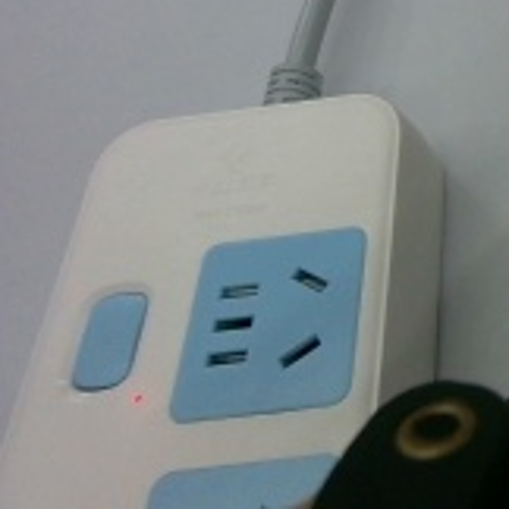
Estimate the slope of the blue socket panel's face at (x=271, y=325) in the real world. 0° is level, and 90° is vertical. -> 1°
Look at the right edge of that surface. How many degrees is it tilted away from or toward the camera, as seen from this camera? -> 33° toward
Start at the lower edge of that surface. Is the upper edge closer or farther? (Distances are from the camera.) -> farther
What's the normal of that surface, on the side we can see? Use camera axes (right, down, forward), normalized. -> [-0.53, -0.33, -0.78]
